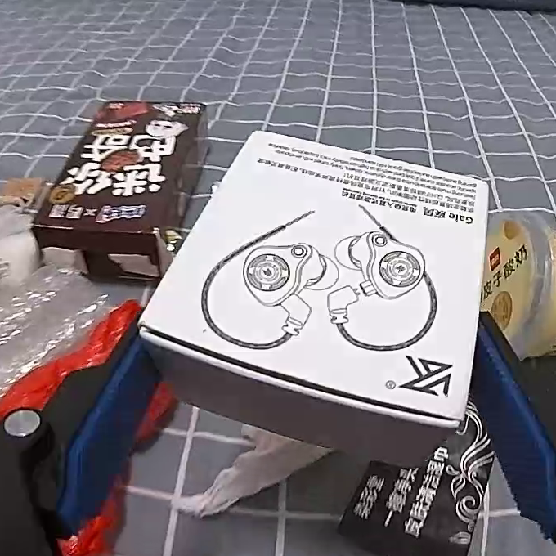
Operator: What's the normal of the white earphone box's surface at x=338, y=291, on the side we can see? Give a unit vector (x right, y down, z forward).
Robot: (-0.02, -0.55, -0.84)
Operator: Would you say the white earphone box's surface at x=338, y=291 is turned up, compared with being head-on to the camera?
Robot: Yes
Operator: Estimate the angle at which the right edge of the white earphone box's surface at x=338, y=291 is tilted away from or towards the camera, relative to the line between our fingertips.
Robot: 2 degrees away
